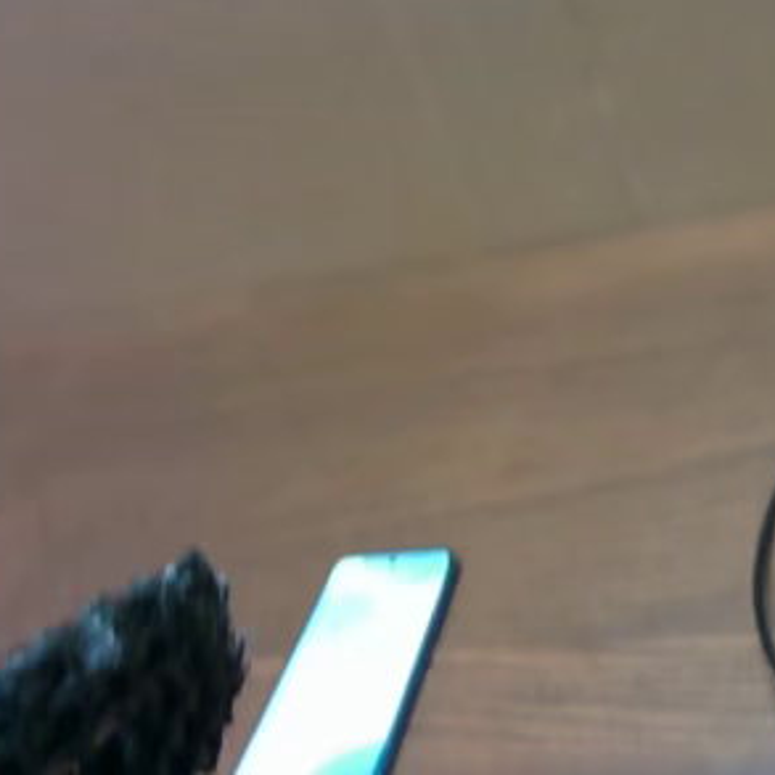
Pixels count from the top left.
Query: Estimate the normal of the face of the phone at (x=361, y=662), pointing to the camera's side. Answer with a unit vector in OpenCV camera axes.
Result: (-0.44, -0.72, -0.53)
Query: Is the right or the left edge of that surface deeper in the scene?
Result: The left edge.
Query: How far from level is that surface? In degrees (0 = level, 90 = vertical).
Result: 1°.
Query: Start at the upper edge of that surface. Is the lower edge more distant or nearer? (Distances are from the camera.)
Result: Nearer.
